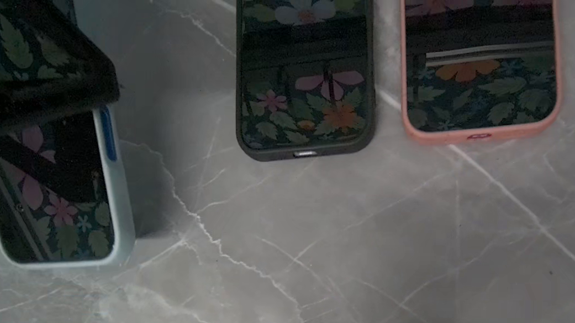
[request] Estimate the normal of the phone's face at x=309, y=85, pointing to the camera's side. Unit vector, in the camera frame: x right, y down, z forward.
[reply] [-0.33, -0.42, -0.85]
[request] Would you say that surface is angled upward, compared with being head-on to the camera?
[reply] Yep.
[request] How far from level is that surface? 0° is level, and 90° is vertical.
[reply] 2 degrees.
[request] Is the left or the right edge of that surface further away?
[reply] Left.
